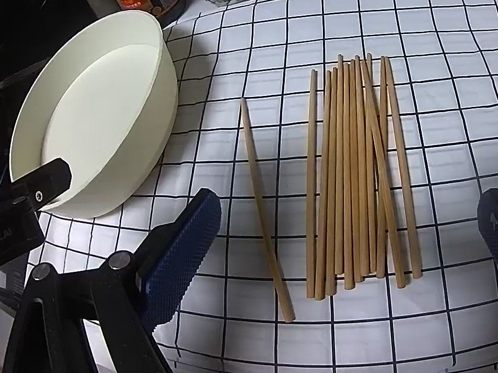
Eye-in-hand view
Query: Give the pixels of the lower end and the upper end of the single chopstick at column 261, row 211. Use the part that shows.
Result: column 289, row 321 and column 243, row 98
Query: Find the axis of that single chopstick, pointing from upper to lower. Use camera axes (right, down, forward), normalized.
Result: (0.15, 0.90, -0.40)
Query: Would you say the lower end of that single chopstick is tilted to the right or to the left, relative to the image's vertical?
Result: to the right
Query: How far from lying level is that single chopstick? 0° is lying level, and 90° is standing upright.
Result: 1 deg
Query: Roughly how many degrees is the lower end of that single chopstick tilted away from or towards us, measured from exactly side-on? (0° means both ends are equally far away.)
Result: 22 deg towards us
